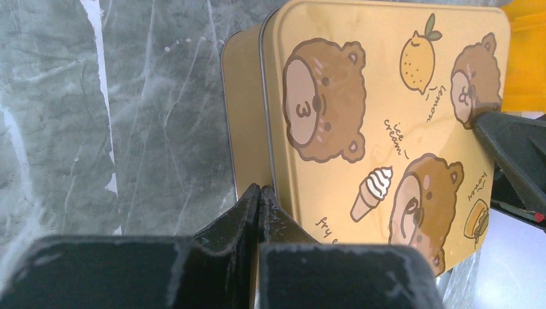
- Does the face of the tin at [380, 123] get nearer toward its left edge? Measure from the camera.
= yes
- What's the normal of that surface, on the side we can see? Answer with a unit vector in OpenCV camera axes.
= [0.47, 0.14, -0.87]
